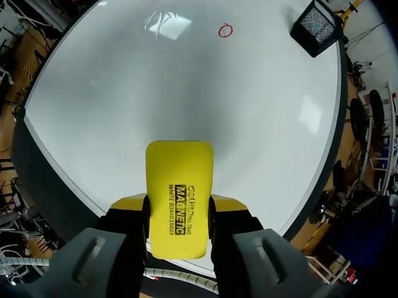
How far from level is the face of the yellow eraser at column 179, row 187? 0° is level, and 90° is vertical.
12°.
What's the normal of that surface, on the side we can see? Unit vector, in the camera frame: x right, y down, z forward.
[0.15, -0.14, -0.98]
